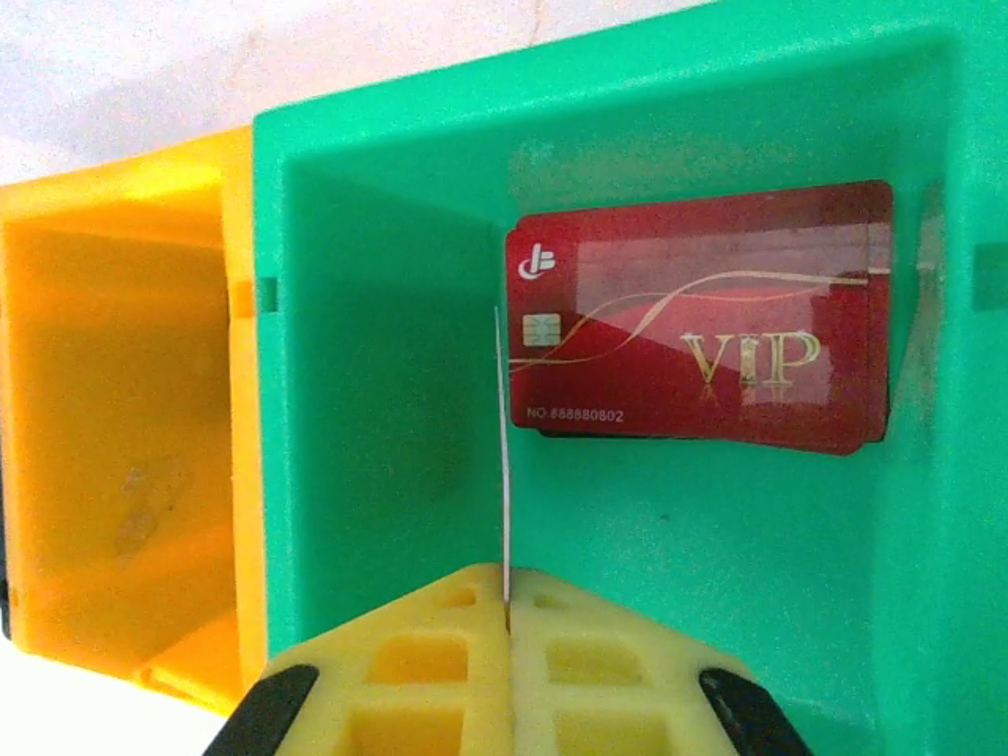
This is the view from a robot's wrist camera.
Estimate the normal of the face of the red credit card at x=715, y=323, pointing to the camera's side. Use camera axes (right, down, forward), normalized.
x=-0.50, y=0.06, z=-0.87

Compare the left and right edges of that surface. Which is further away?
left

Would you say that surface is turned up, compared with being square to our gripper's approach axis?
yes

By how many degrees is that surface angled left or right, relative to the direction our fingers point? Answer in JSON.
{"direction": "left", "degrees": 32}

